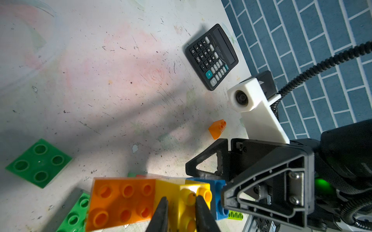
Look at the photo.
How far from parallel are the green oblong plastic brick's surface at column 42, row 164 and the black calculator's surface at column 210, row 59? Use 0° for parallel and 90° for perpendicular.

12 degrees

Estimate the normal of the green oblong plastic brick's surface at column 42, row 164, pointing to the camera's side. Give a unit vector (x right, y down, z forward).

(0.64, -0.24, -0.73)

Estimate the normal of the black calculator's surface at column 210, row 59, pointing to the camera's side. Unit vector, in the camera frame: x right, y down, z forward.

(0.51, -0.15, -0.85)

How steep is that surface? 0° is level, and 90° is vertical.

9 degrees

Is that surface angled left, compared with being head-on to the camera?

nope

